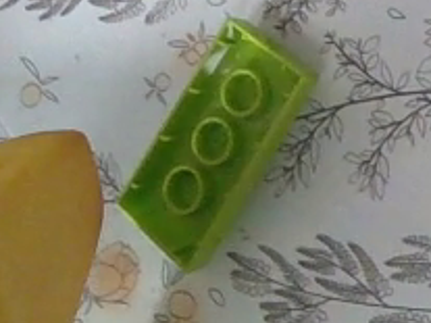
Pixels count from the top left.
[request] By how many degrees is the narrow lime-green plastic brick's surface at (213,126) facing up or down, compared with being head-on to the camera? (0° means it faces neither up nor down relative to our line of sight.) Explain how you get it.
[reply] Normal (right, down, forward): [-0.53, 0.05, -0.84]
Result: 1° down
